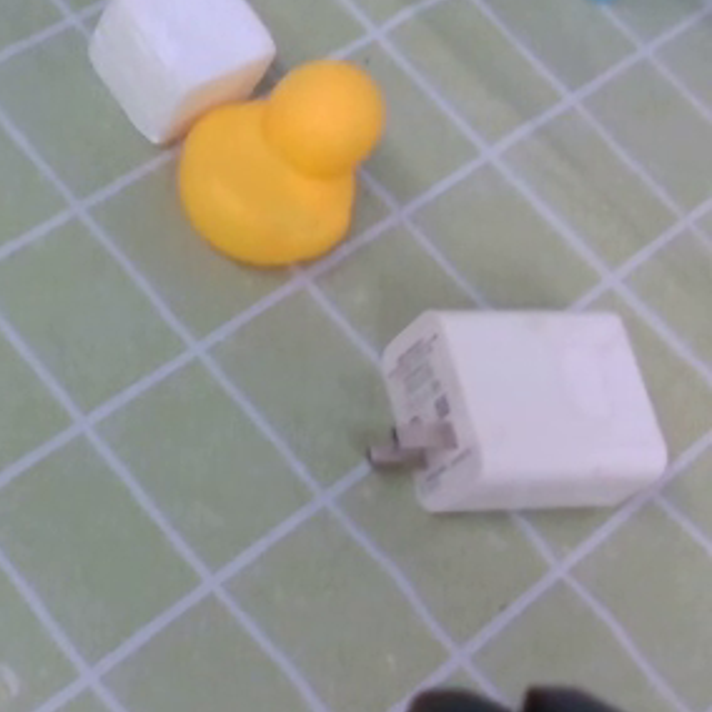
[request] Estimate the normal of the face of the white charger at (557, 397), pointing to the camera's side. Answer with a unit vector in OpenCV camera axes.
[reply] (0.49, -0.43, -0.76)
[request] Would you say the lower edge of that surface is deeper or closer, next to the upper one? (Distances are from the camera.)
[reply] closer
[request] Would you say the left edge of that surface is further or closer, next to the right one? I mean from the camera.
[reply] closer
